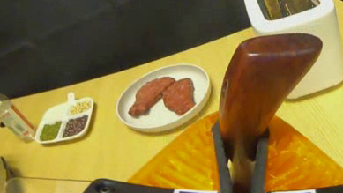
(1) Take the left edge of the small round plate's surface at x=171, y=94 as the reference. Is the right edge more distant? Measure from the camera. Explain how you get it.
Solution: Normal (right, down, forward): (-0.45, -0.66, -0.60)
Result: No
